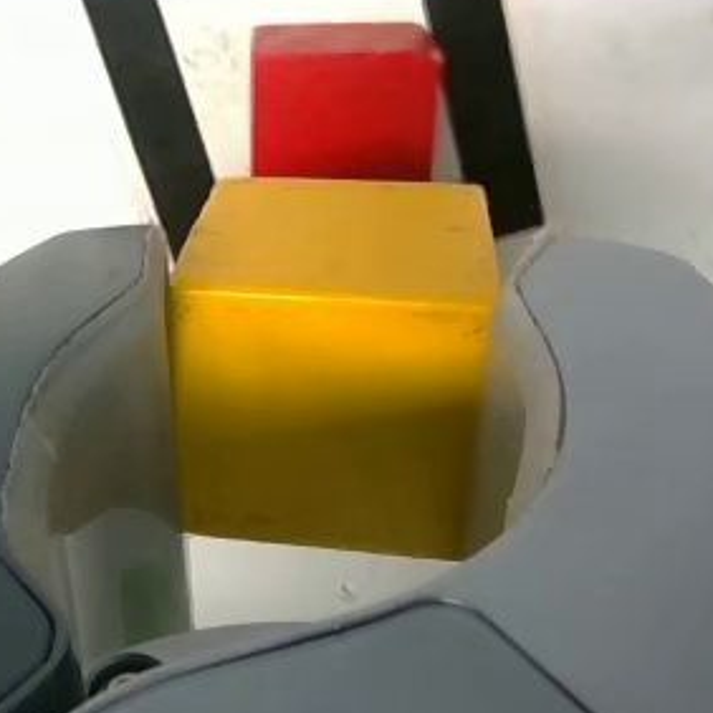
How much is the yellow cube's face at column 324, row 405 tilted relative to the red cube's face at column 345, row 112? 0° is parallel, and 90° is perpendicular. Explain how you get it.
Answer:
Normal (right, down, forward): [-0.03, 0.40, -0.92]
Other normal: [0.07, 0.40, -0.91]
Result: 6°
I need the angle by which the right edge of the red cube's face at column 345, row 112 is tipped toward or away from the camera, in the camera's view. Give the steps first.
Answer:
Normal (right, down, forward): [0.07, 0.40, -0.91]
Result: 4° away from the camera
